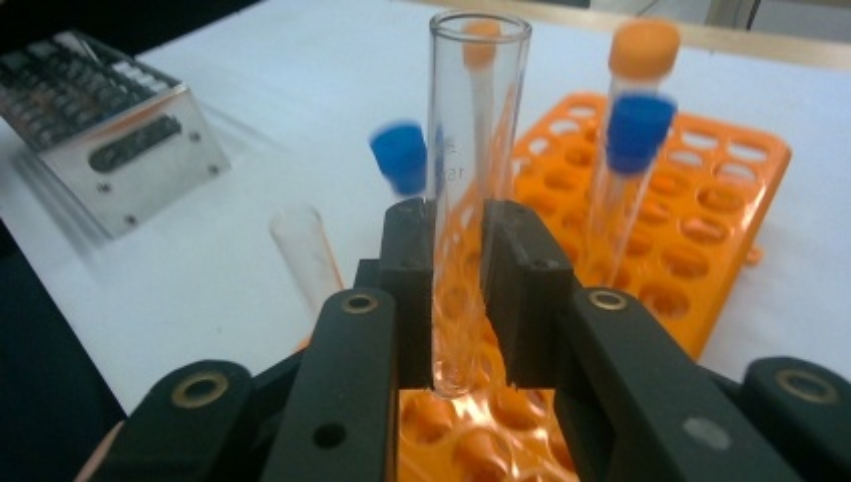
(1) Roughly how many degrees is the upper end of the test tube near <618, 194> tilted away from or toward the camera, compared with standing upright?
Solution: 0 degrees.
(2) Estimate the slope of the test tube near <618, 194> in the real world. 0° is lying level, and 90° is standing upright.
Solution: 90 degrees.
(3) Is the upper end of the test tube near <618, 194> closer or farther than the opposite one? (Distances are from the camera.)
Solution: Closer.
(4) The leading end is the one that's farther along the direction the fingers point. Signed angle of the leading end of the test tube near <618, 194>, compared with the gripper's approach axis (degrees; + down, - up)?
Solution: 61
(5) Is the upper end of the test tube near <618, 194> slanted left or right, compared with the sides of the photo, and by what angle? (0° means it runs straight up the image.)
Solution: Right by 14 degrees.
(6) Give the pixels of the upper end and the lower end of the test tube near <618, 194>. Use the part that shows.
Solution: <643, 94> and <595, 286>
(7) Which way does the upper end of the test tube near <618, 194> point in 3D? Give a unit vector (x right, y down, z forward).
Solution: (-0.13, -0.68, -0.72)
